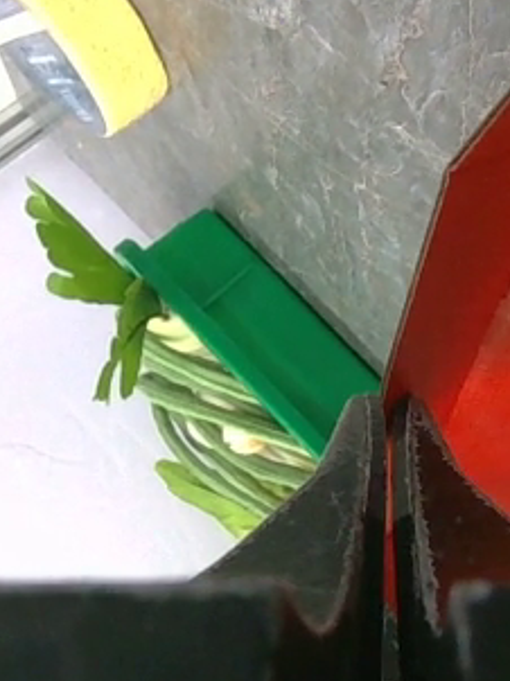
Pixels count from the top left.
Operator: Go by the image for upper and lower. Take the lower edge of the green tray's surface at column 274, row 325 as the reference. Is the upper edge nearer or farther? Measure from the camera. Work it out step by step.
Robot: Normal (right, down, forward): [0.19, -0.34, -0.92]
Result: Farther.
